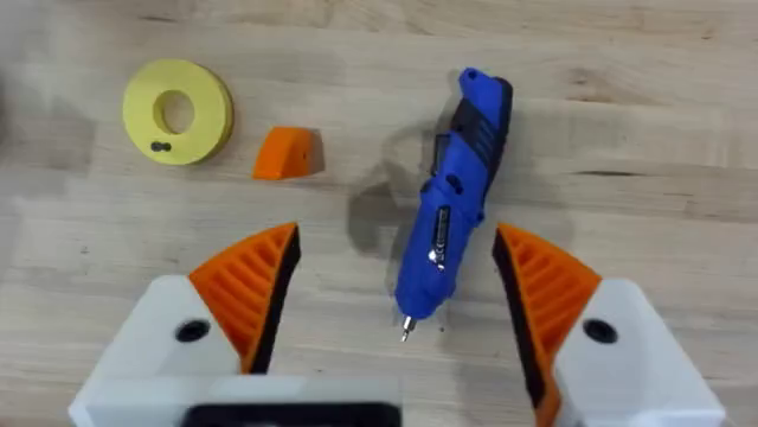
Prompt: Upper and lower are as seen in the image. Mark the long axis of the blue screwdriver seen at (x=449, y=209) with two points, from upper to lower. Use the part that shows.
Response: (x=496, y=75) and (x=402, y=340)

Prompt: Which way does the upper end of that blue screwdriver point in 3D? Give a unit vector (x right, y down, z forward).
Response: x=0.32, y=-0.94, z=-0.11

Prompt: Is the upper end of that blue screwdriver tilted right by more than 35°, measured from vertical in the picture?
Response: No

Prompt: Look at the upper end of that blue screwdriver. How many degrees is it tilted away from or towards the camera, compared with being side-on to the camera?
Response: Towards the camera by 3°

